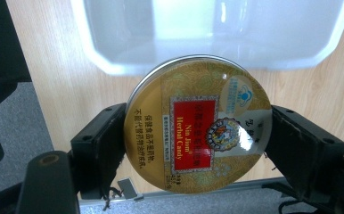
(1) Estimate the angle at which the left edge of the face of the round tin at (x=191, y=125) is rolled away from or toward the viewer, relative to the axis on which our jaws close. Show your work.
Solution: Normal (right, down, forward): (0.07, 0.33, -0.94)
Line between the fingertips: (1.00, 0.01, -0.01)
Result: toward by 5°
